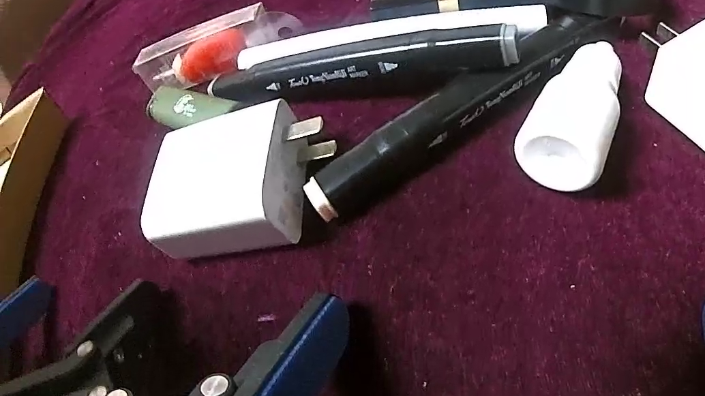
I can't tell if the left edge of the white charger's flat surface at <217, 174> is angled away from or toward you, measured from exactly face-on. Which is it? away
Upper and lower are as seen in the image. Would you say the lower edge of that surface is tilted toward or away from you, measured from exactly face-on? toward
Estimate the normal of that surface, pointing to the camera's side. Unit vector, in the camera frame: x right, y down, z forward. x=-0.39, y=-0.42, z=-0.82
